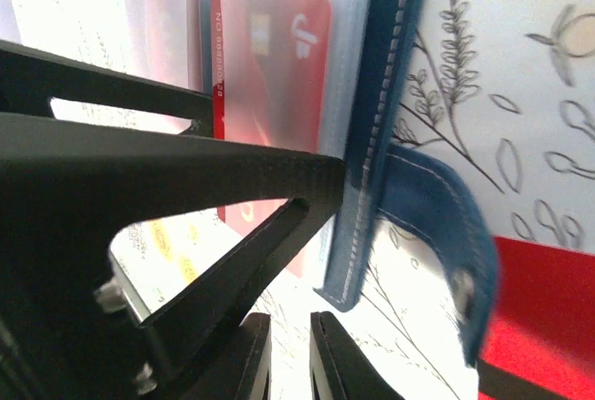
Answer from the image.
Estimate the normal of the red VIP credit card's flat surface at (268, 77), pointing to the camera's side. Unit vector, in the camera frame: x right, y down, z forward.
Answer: [-0.65, 0.29, -0.70]
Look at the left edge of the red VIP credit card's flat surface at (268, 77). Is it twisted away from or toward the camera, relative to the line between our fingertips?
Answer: away from the camera
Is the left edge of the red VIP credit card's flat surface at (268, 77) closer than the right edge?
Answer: no
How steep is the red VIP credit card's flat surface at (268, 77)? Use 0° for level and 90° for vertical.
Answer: 5 degrees
